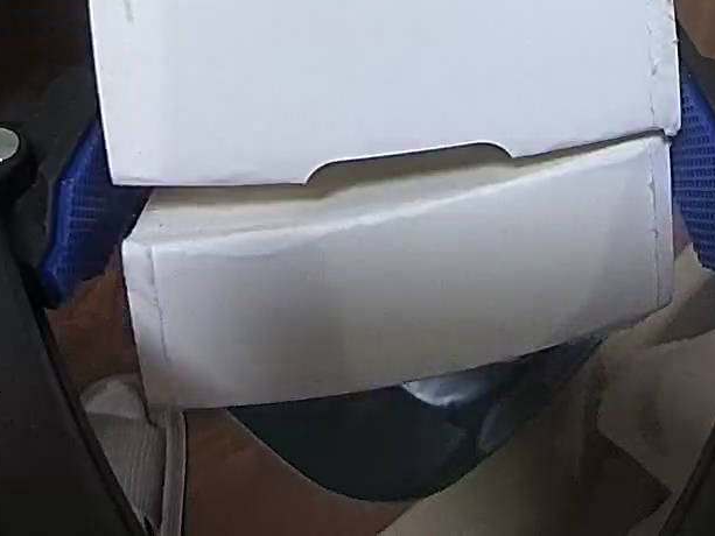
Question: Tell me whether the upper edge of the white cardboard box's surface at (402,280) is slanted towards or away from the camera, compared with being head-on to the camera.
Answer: towards

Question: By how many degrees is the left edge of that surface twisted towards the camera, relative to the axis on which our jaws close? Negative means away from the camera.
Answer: 11

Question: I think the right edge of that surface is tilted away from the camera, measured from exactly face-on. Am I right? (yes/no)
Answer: yes

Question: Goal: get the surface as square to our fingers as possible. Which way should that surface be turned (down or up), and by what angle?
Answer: turn it down by 32 degrees

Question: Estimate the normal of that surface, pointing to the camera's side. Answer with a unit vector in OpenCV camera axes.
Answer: x=0.13, y=0.34, z=-0.93

